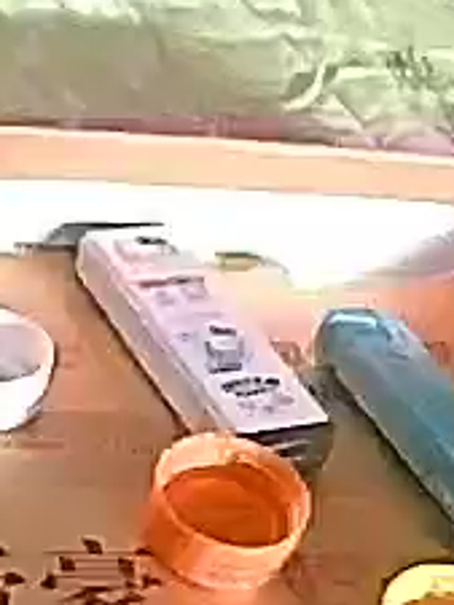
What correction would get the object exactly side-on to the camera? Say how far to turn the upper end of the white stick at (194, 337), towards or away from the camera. turn it towards the camera by 41 deg
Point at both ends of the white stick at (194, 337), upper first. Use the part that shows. (89, 227) and (299, 448)
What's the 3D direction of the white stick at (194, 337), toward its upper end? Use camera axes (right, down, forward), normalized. (-0.54, -0.53, 0.66)
